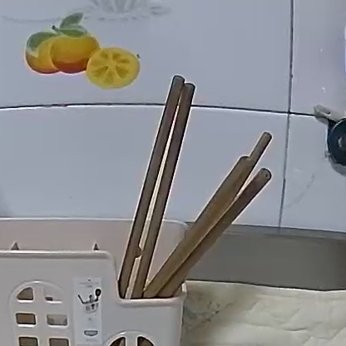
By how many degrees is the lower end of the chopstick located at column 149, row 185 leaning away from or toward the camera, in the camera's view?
away from the camera by 14 degrees
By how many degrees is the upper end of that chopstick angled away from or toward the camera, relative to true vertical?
0 degrees
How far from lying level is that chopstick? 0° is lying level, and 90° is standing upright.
76 degrees
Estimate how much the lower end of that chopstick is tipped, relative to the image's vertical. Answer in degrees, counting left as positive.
15
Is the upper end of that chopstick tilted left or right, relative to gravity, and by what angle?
right by 14 degrees
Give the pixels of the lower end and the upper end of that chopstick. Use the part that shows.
column 119, row 296 and column 178, row 75
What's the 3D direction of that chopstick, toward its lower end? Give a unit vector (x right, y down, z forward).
[-0.27, 0.94, 0.19]
